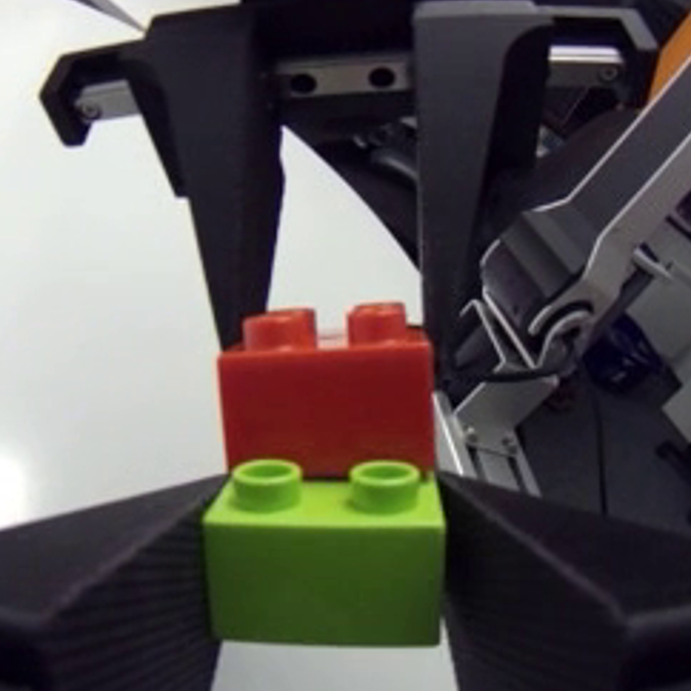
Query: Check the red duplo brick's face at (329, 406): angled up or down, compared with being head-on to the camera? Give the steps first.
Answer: Normal (right, down, forward): x=-0.02, y=0.23, z=-0.97
Result: Down
